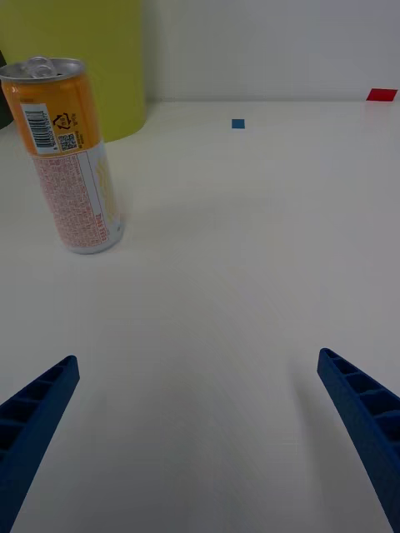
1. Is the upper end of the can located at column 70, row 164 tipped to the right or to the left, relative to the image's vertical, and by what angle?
18° left
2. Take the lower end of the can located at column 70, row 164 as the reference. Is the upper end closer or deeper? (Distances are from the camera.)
Closer
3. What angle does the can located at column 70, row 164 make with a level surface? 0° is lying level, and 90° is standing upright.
87°
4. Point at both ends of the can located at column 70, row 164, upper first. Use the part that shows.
column 35, row 57 and column 99, row 251
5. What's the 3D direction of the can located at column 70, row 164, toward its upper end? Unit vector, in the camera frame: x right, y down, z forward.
(-0.02, -0.69, -0.72)
